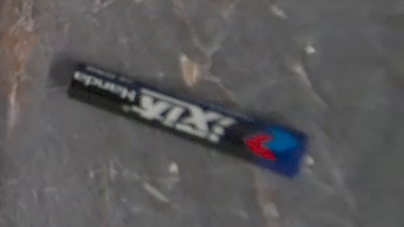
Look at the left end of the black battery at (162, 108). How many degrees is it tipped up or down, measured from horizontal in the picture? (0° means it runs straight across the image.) 20° up
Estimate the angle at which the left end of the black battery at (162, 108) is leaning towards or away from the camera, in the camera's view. 0°
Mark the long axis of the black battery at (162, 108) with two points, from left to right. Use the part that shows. (54, 69) and (305, 159)
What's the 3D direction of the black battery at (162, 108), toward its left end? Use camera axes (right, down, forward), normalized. [-0.94, -0.33, -0.04]
